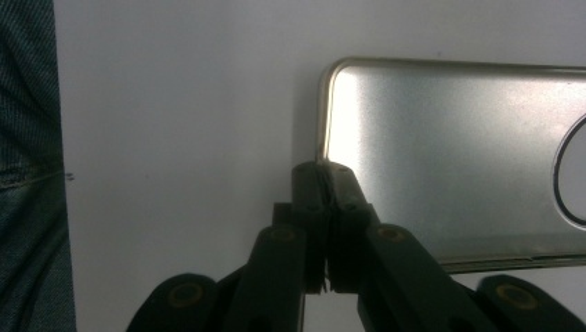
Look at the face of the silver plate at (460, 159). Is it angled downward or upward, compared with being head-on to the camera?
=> Down.
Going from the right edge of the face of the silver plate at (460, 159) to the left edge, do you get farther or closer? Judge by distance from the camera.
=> Closer.
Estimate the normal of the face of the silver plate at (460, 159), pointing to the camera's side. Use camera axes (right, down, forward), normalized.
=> (0.10, 0.17, -0.98)
